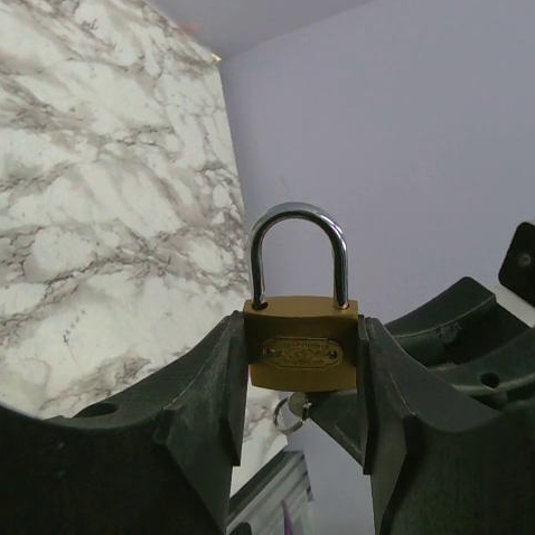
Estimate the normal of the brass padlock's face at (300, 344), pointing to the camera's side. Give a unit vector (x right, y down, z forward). (-0.14, 0.25, -0.96)
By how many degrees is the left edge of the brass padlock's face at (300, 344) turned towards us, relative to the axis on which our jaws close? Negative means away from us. -1
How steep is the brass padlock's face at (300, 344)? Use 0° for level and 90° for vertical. 76°
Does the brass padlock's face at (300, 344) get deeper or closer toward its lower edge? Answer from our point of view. deeper
